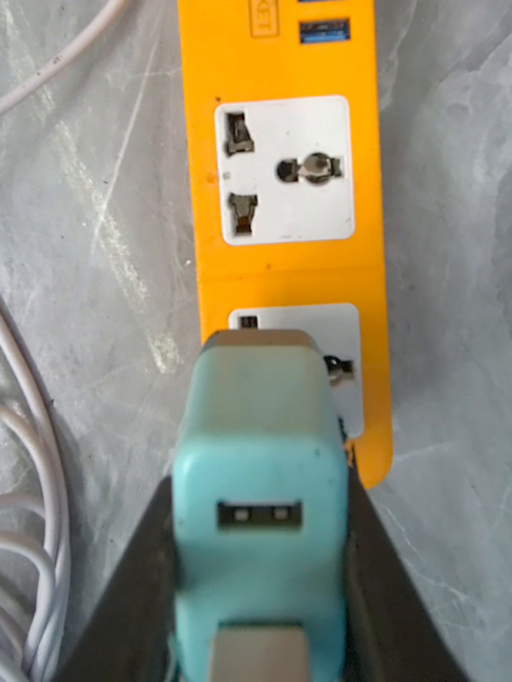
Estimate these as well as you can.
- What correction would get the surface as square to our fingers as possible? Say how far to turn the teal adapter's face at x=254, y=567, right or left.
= 0 degrees.
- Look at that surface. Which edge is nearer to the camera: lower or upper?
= Upper.
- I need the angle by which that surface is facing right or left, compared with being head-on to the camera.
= Left by 1 degree.
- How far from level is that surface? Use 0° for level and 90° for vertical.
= 4 degrees.
